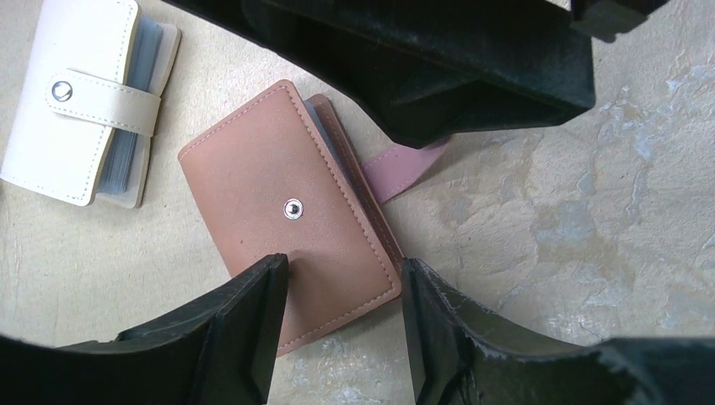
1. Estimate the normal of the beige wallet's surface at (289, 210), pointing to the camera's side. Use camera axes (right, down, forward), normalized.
(-0.25, -0.03, -0.97)
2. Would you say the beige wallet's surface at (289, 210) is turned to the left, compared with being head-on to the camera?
yep
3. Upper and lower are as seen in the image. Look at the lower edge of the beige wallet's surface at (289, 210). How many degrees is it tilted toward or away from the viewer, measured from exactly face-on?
1 degree toward
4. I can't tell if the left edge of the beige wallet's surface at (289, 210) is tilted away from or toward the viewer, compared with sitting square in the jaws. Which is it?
away
